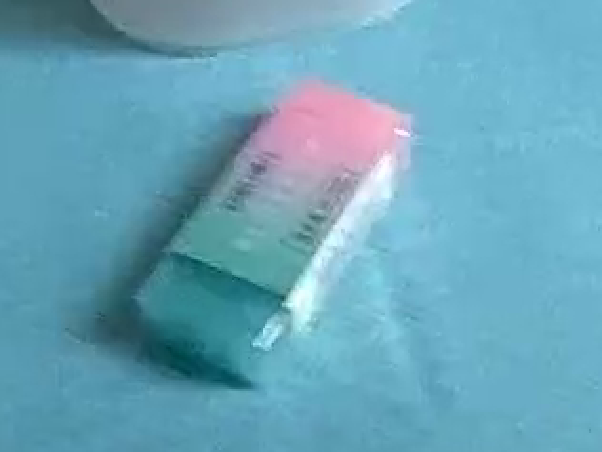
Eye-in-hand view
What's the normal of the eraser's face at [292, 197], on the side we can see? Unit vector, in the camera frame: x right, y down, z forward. [0.00, -0.64, -0.77]
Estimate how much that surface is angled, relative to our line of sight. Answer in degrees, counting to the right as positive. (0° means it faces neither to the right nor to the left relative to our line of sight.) 0
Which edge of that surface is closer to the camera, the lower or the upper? Lower
